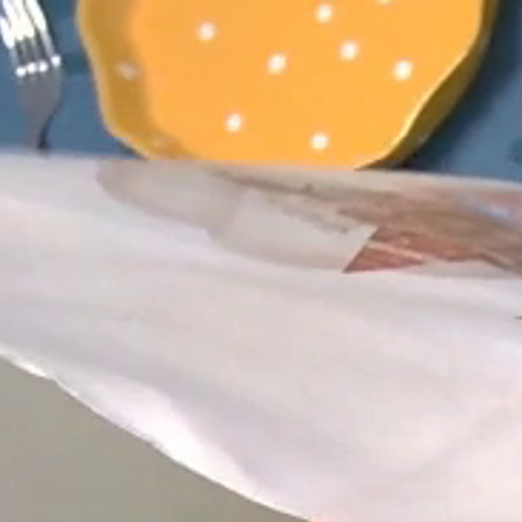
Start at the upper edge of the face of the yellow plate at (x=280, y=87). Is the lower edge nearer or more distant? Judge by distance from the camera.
nearer
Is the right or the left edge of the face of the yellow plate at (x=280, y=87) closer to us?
the right edge
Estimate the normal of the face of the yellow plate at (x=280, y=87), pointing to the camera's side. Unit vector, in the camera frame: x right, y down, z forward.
x=-0.61, y=-0.35, z=-0.71
